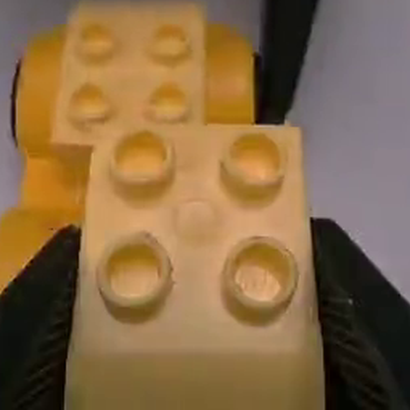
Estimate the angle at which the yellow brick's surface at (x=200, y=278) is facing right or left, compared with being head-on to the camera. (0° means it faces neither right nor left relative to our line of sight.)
Right by 1°

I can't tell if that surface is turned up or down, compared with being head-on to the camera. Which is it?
Up

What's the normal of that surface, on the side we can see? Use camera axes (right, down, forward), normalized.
[0.02, -0.39, -0.92]

